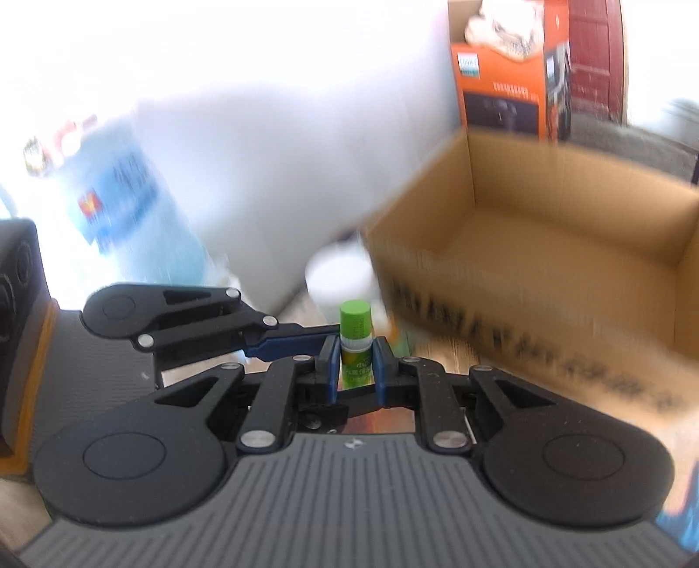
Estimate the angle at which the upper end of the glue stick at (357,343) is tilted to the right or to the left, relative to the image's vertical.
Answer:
To the left by 3°.
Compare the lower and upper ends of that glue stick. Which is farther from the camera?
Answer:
The lower end.
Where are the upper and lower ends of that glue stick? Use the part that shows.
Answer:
(354,299) and (359,387)
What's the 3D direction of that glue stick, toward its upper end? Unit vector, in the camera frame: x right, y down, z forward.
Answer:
(-0.05, -0.90, -0.43)
